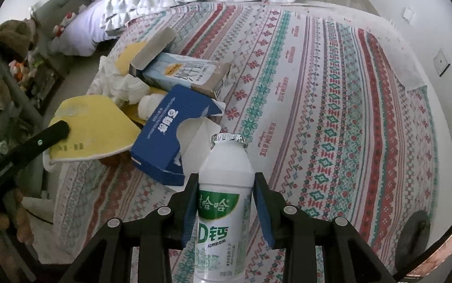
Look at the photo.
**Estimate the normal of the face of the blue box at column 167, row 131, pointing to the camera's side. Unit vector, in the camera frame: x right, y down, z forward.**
[0.01, -0.31, -0.95]

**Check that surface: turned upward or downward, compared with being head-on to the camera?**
Upward.

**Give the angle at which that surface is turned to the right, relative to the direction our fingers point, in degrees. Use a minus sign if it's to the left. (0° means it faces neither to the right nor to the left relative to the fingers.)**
1

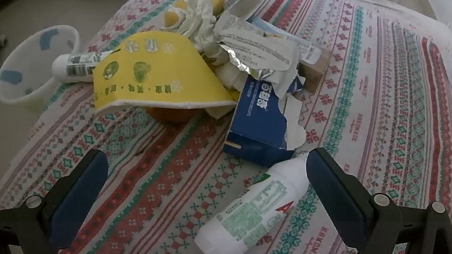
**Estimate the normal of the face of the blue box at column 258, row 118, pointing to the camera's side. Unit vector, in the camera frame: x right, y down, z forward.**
[0.18, -0.39, -0.90]

